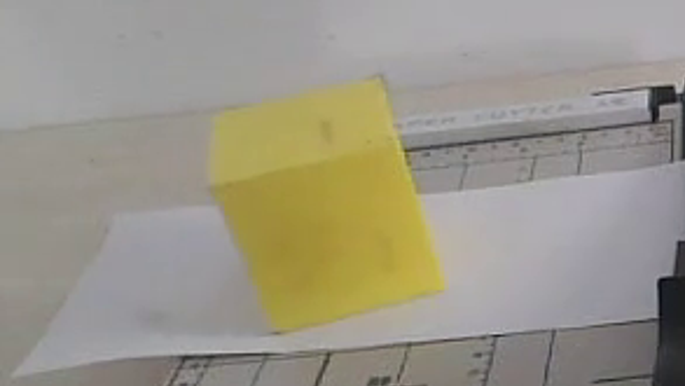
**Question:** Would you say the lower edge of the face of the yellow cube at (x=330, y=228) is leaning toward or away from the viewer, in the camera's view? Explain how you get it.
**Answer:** Normal (right, down, forward): (0.08, 0.43, -0.90)
Result: Away

